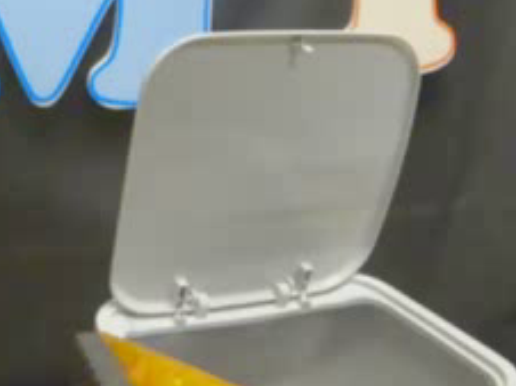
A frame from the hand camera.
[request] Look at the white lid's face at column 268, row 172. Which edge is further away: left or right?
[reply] Right.
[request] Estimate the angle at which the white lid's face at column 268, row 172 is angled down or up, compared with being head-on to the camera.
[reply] 25 degrees down.
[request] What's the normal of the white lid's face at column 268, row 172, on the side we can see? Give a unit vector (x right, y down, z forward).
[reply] [0.46, 0.39, -0.79]
